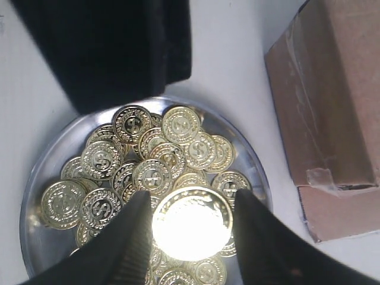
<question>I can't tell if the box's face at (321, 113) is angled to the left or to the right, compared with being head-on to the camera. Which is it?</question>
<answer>left</answer>
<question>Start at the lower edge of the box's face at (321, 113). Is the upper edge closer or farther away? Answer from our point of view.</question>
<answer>closer</answer>
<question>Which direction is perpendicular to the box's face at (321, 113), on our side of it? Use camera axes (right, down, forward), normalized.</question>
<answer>[-0.97, 0.16, -0.15]</answer>
